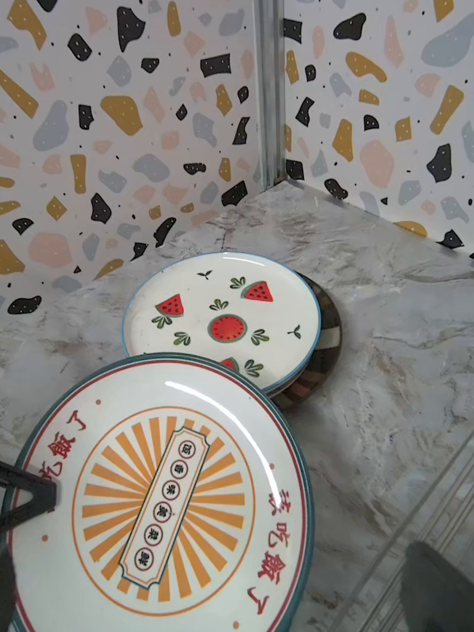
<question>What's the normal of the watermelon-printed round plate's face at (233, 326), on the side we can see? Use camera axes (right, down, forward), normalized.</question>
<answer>(-0.04, -0.73, -0.68)</answer>
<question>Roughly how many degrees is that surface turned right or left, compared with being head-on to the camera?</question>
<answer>4° left</answer>
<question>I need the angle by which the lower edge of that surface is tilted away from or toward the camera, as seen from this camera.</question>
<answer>45° toward the camera</answer>
